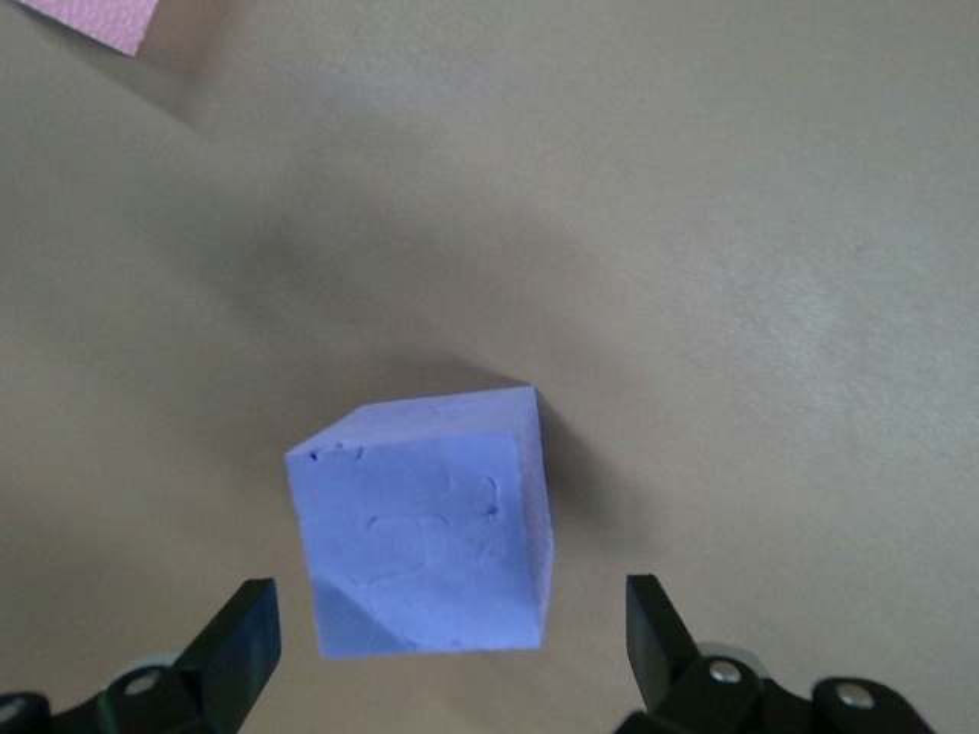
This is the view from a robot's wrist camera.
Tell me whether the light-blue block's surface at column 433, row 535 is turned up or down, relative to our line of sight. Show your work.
Normal (right, down, forward): [-0.14, 0.13, -0.98]
Result: Down.

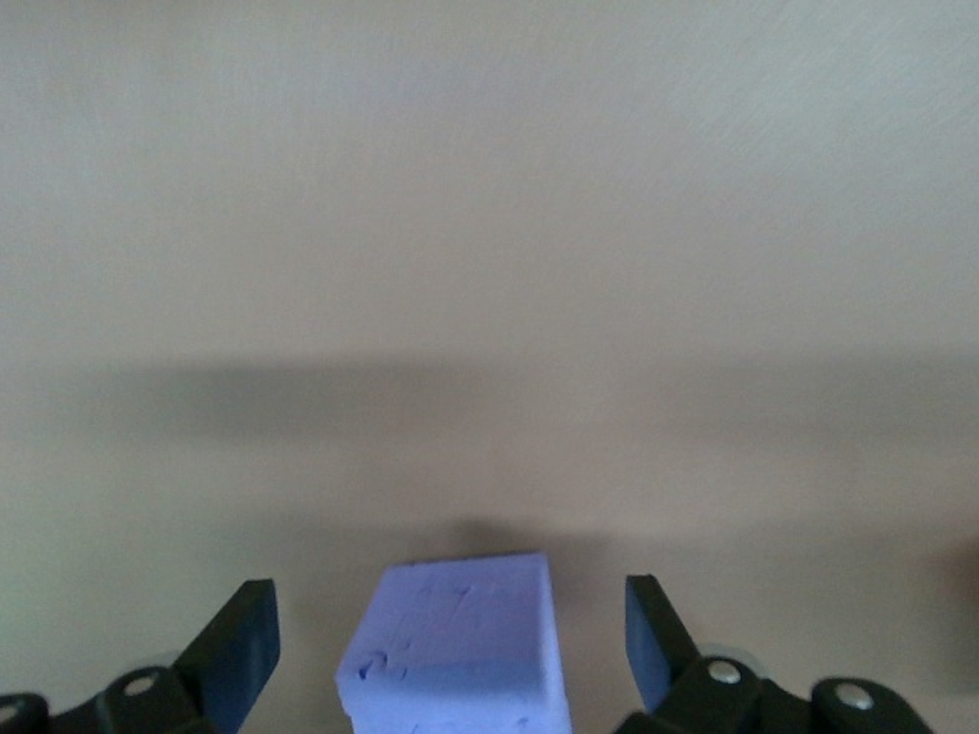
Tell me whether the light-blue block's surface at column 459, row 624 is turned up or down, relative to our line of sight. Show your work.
Normal (right, down, forward): [-0.10, -0.99, -0.13]
Result: Up.

